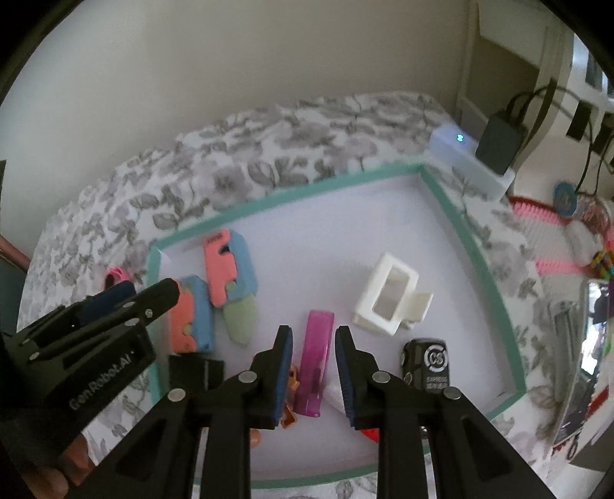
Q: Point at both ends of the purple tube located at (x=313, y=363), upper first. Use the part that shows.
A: (x=322, y=310) and (x=304, y=415)
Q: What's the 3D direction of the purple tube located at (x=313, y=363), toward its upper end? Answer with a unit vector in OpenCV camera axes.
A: x=0.18, y=-0.86, z=0.48
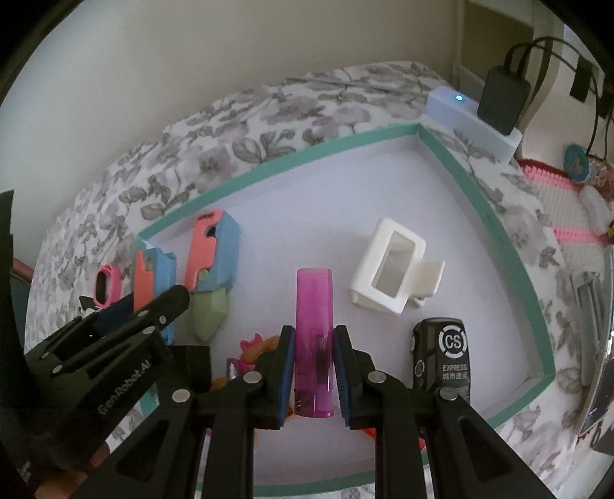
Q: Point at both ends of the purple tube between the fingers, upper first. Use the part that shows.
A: (x=317, y=268) and (x=311, y=417)
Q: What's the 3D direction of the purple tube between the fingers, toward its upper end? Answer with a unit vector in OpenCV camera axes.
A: x=0.05, y=-0.91, z=0.41
